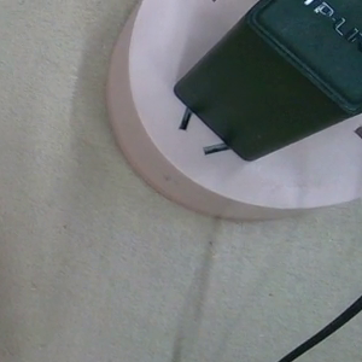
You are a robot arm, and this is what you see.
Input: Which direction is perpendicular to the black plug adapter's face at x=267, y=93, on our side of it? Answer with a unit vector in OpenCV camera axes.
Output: x=-0.68, y=0.65, z=-0.34
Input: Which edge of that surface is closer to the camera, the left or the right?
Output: Right.
